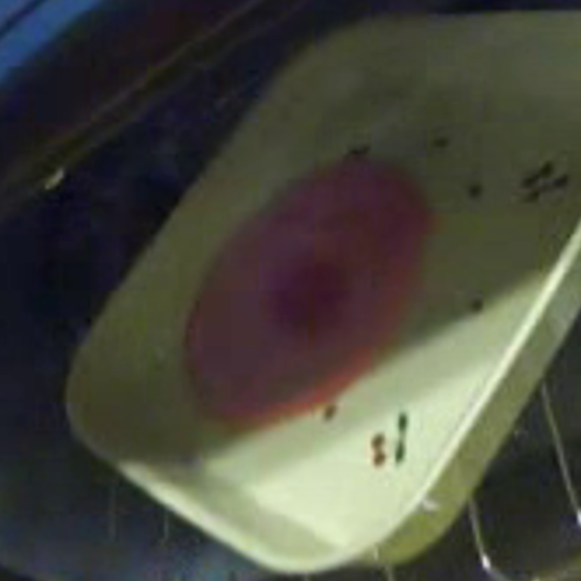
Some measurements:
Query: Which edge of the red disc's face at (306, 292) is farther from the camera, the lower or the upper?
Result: upper
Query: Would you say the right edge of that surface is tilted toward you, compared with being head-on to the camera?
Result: yes
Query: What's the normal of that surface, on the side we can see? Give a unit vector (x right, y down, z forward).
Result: (-0.62, -0.49, -0.61)
